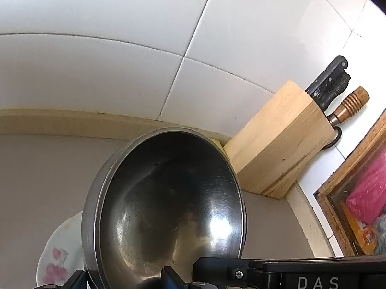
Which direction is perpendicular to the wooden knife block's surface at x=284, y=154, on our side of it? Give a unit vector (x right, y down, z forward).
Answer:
x=0.22, y=0.62, z=-0.76
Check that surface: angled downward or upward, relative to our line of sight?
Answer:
down
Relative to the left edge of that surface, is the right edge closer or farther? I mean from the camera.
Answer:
farther
